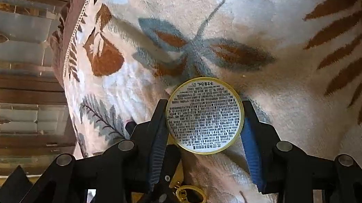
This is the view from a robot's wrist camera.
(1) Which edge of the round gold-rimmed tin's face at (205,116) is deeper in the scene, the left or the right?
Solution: left
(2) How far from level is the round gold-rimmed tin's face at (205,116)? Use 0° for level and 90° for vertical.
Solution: 29 deg
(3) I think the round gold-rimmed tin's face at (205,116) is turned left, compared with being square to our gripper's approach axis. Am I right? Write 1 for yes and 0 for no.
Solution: 1
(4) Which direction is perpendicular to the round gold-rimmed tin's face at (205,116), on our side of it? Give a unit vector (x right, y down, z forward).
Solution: [-0.27, -0.07, -0.96]
